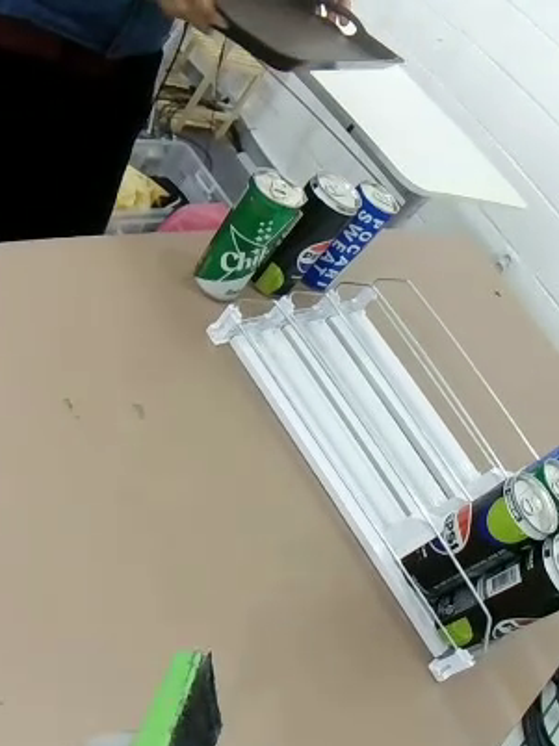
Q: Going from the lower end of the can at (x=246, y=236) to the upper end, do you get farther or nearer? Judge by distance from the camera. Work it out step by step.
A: Ends: upper (x=288, y=180); lower (x=206, y=294)
Axis, lower to upper (right, down, forward): [0.52, -0.58, -0.63]
Result: nearer
